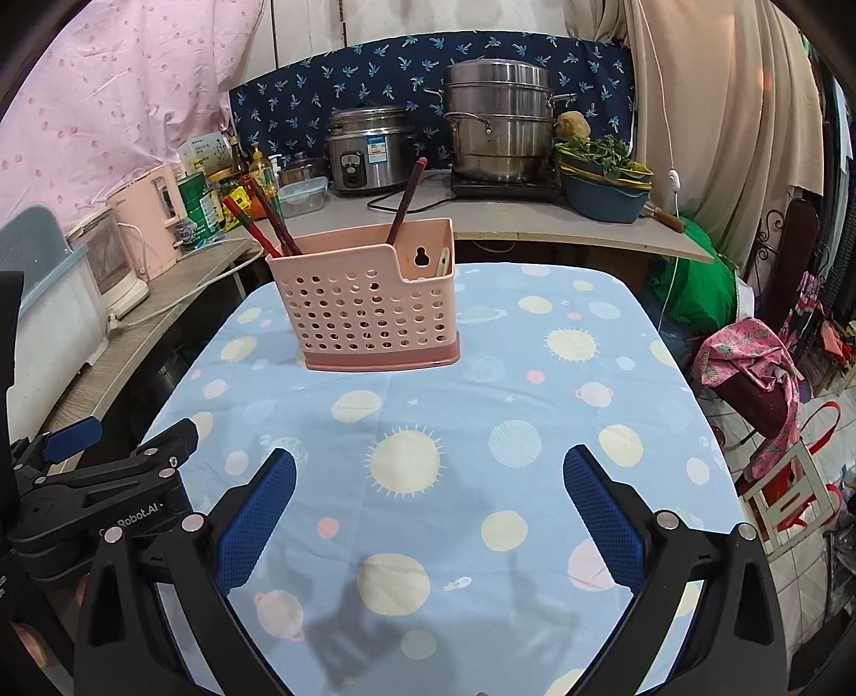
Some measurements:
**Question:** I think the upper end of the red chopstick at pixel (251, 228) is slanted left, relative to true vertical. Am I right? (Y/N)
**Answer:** Y

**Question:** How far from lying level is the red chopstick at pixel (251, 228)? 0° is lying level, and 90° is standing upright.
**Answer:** 68°

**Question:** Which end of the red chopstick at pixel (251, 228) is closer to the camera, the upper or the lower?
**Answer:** Upper

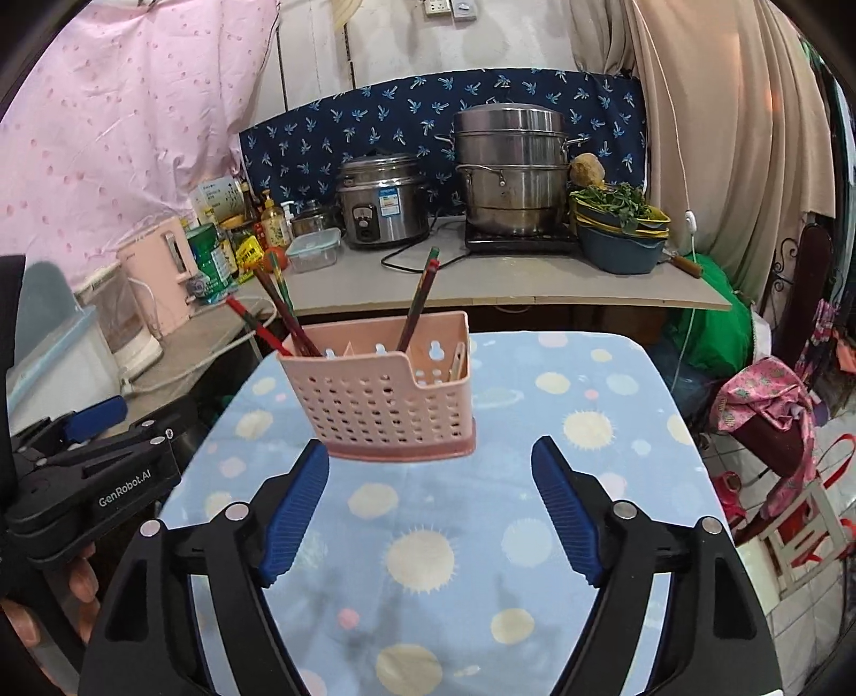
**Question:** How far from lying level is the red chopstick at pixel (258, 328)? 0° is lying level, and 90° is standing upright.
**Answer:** 68°

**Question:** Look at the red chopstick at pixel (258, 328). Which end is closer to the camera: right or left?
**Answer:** Left

